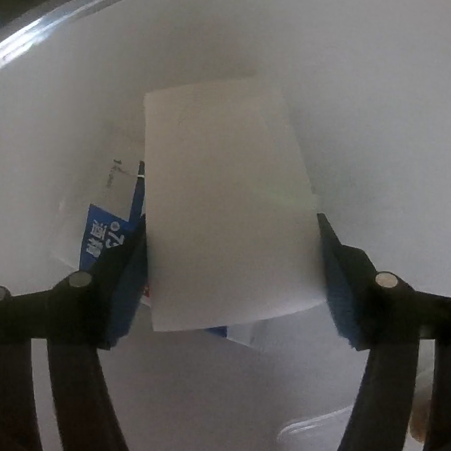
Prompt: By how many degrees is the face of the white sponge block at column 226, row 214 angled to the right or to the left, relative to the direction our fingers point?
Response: to the left by 1 deg

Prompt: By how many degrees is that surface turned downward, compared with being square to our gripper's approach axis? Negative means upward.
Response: -45

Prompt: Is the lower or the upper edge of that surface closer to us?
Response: the lower edge

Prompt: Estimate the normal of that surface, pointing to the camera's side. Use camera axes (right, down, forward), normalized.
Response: x=-0.03, y=-0.27, z=-0.96

